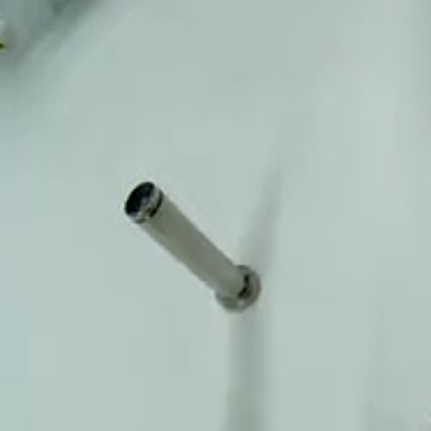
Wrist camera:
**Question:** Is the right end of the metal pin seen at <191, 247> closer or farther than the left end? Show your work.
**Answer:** Ends: right <253, 302>; left <131, 191>
Axis, left to right (right, down, forward): [0.49, 0.52, 0.69]
Result: Farther

